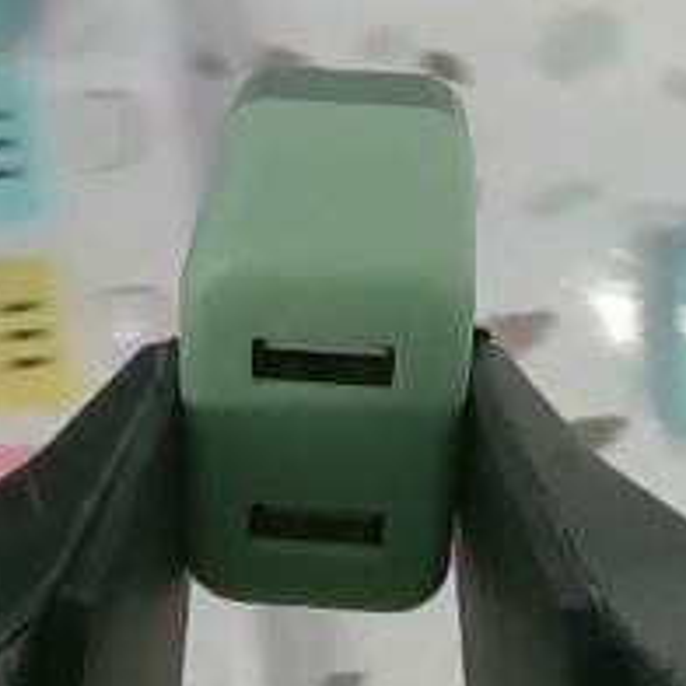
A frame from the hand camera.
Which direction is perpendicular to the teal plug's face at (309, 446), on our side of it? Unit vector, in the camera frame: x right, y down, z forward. (-0.08, 0.53, -0.84)
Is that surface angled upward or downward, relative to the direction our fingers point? Up
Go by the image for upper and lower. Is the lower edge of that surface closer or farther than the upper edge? Farther
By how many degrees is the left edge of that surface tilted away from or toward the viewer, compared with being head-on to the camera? Away by 7°
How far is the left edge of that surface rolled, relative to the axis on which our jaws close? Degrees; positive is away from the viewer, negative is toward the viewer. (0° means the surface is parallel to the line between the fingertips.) 5
